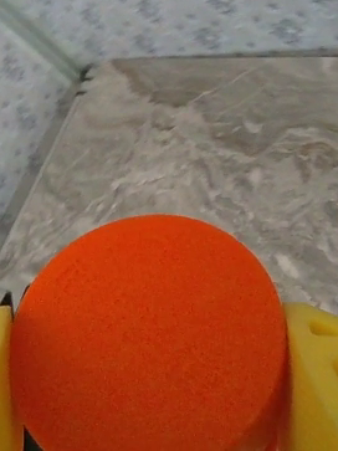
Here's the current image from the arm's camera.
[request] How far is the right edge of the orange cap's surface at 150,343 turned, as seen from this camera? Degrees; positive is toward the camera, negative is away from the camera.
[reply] 5
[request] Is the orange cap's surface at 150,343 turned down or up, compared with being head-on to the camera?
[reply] Up
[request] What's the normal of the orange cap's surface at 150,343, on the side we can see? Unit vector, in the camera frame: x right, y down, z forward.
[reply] (-0.05, -0.48, -0.88)
